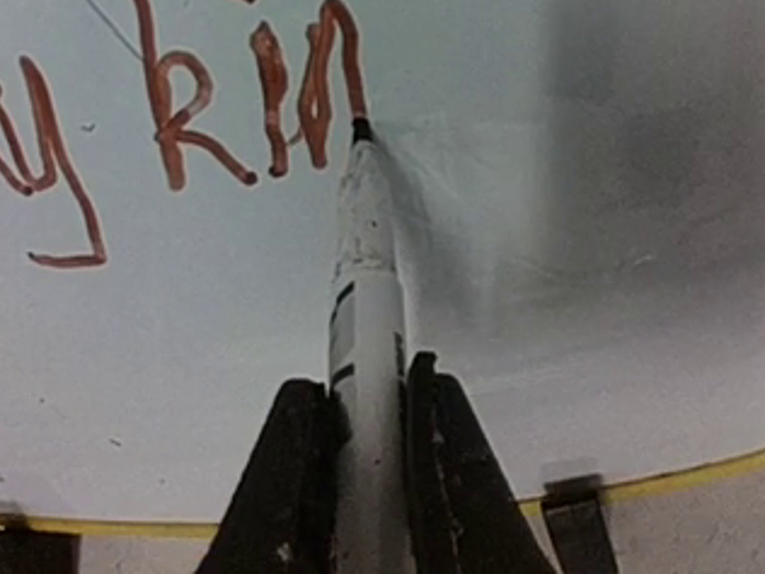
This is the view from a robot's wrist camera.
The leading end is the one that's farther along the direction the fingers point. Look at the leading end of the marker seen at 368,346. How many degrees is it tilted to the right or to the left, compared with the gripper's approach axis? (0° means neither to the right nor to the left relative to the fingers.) 0 degrees
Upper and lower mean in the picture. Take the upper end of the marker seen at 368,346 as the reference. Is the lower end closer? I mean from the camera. yes
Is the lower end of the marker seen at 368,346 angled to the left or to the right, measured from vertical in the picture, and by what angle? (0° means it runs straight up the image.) 1 degree to the right
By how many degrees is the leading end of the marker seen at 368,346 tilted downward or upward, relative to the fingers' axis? 11 degrees downward
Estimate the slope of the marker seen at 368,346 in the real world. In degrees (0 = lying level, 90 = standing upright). 35 degrees
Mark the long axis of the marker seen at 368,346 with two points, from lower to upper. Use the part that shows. 371,573 and 364,119
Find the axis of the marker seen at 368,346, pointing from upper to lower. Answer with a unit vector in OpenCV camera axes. (0.02, 0.57, -0.82)
